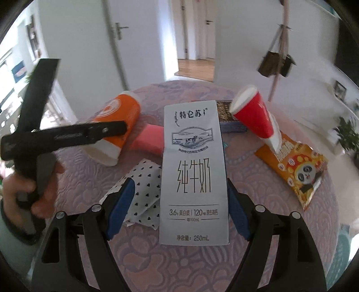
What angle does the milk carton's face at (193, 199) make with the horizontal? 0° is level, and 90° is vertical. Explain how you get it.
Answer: Normal (right, down, forward): x=-0.21, y=-0.41, z=-0.89
Up: x=-0.11, y=-0.62, z=-0.78
Result: 14 degrees
